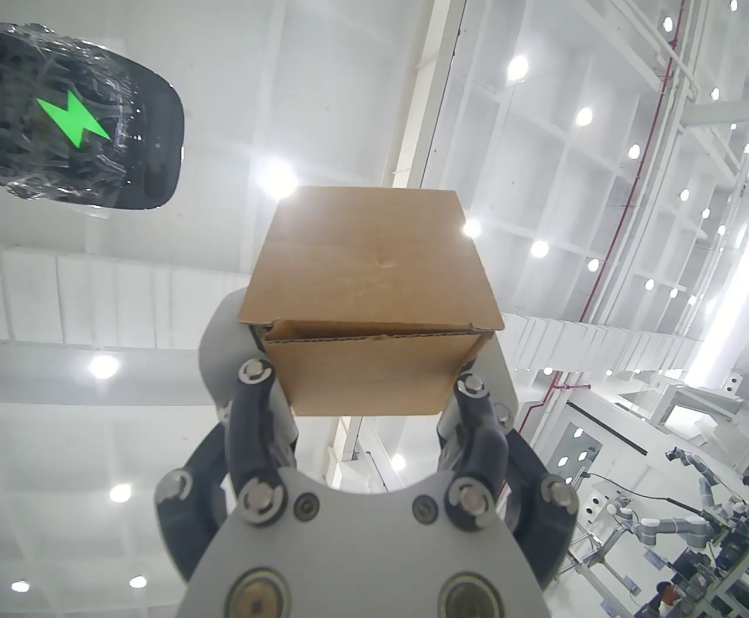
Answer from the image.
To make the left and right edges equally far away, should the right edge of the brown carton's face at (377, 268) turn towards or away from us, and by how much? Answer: turn it towards us by 5 degrees
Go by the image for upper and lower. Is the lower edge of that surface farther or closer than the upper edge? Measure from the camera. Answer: closer
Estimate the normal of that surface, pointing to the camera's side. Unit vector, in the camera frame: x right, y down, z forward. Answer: (0.05, -0.56, -0.83)
